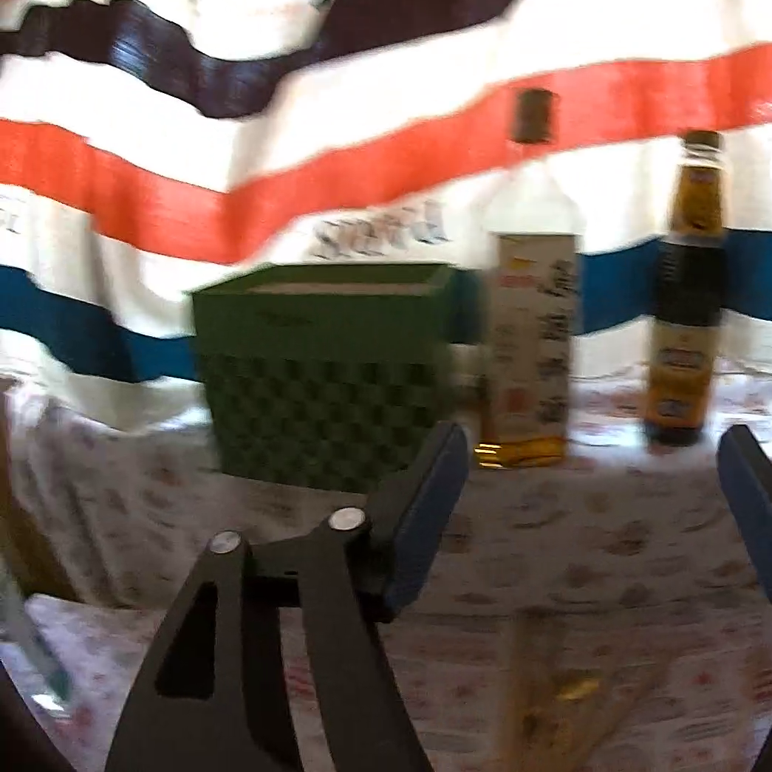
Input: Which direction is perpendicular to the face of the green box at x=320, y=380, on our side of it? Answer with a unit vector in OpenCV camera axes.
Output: [-0.24, 0.39, -0.89]
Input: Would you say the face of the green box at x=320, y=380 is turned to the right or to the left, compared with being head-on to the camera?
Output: to the left
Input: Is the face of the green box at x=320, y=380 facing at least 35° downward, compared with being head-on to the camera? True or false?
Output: false
